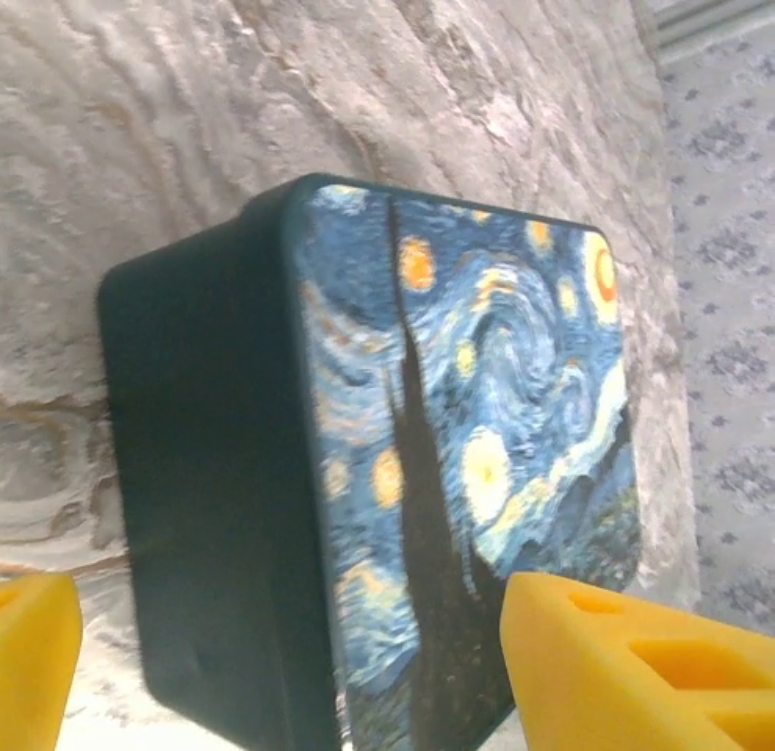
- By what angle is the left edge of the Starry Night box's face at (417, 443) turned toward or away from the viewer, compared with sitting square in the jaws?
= 45° toward the viewer.
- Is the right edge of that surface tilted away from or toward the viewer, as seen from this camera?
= Away from the viewer.
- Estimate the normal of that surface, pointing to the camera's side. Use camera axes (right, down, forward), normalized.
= (0.81, -0.05, -0.58)
